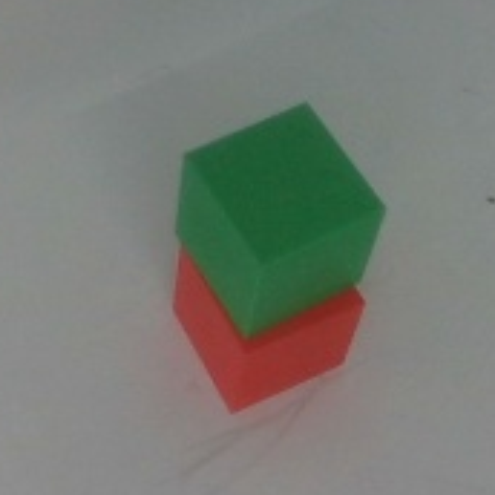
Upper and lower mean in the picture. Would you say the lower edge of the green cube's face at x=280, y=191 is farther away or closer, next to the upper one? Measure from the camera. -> Closer
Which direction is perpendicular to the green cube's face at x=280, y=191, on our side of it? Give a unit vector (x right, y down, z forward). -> [0.07, -0.46, -0.88]
